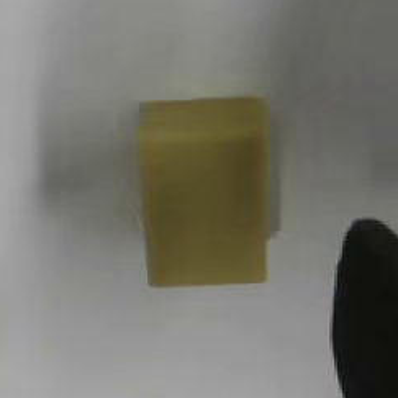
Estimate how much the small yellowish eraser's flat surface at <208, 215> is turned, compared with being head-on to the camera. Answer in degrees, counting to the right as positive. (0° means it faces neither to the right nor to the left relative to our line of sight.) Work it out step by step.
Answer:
Normal (right, down, forward): (0.07, 0.58, -0.82)
Result: 5
